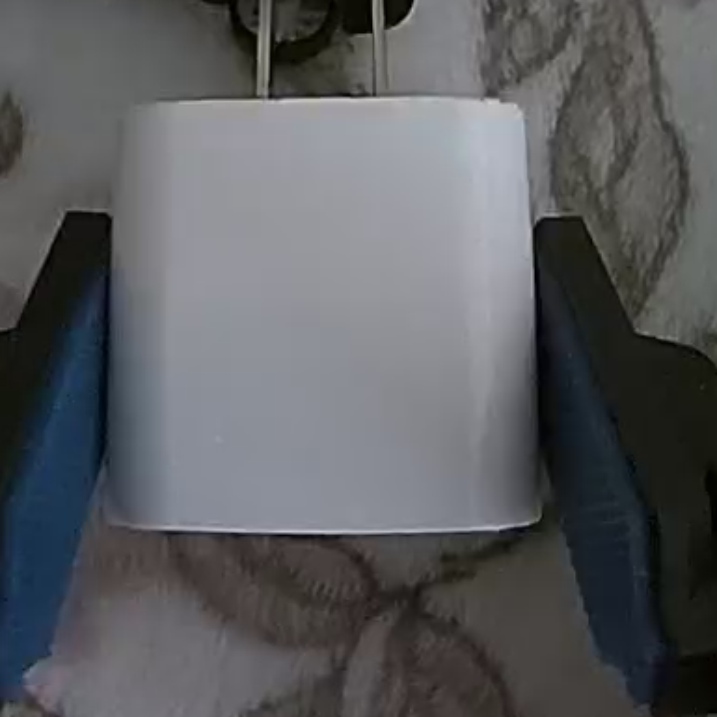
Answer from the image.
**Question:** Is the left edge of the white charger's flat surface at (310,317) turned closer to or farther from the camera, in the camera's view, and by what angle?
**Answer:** 3 degrees farther from the camera

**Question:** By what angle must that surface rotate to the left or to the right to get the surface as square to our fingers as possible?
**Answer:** turn it 4 degrees to the right

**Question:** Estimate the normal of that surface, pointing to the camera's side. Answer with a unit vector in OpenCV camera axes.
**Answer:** (-0.02, 0.01, -1.00)

